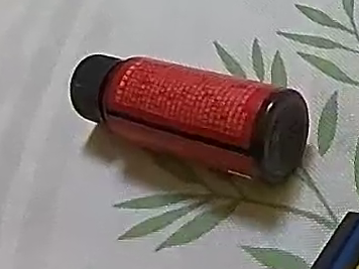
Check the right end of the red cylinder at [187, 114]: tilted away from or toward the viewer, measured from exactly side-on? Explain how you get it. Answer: Ends: right [304, 148]; left [72, 76]
Axis, left to right (right, down, forward): [0.77, 0.24, -0.60]
Result: Toward the viewer.
